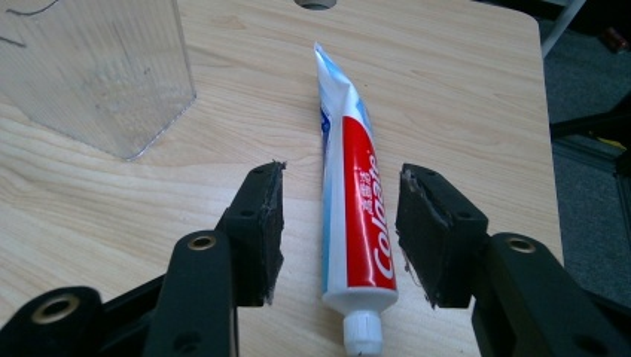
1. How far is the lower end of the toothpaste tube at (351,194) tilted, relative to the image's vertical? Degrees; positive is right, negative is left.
6
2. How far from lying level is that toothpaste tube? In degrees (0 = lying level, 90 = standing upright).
2°
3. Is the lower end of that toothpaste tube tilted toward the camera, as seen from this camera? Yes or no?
yes
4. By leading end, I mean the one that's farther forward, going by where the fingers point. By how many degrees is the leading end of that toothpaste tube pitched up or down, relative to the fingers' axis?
39° up
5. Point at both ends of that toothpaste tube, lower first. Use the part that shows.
(368,356) and (334,41)
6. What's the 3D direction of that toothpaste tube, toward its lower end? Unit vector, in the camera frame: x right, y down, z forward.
(0.03, 0.83, -0.55)
